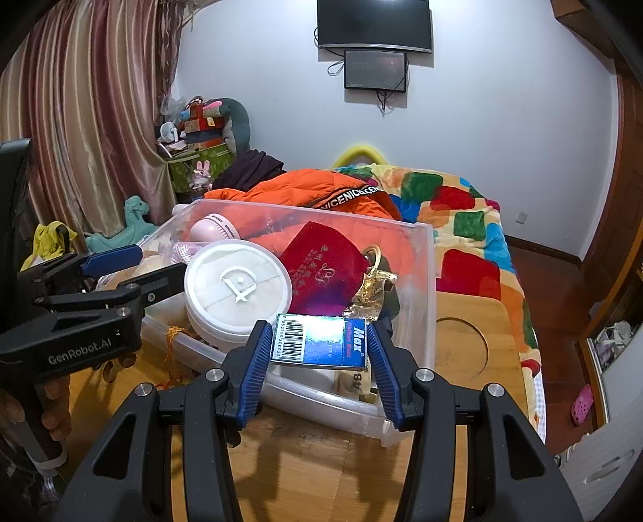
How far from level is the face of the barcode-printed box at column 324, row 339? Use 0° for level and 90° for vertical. 19 degrees
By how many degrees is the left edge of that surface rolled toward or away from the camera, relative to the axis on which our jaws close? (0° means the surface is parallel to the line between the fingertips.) 3 degrees toward
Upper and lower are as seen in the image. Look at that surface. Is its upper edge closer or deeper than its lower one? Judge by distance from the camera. Deeper
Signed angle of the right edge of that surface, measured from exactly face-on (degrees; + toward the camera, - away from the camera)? -5
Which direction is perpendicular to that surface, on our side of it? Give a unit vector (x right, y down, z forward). (0.07, -0.57, -0.82)
